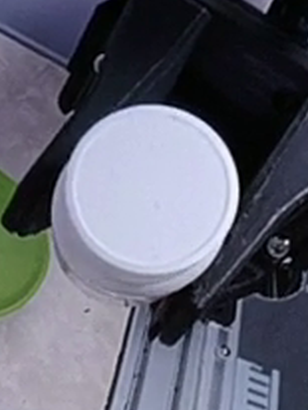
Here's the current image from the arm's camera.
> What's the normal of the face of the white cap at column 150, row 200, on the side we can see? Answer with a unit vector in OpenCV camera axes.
(0.12, -0.20, -0.97)
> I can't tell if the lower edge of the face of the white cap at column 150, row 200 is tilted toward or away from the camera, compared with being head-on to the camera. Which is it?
toward
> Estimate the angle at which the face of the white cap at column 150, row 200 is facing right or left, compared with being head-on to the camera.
right by 7°
